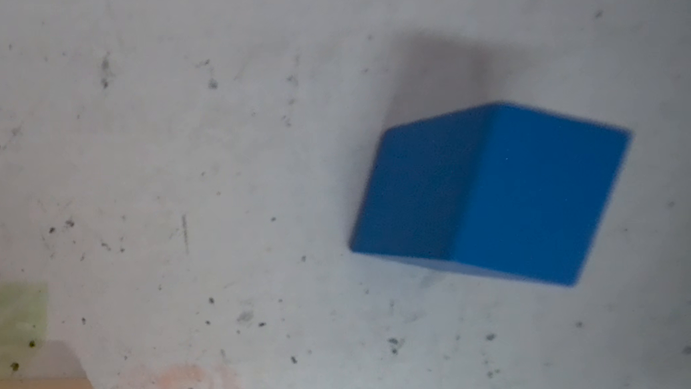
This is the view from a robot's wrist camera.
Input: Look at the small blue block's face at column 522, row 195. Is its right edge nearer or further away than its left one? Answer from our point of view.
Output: Further away
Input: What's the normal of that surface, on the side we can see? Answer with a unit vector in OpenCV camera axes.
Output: [0.57, -0.02, -0.82]
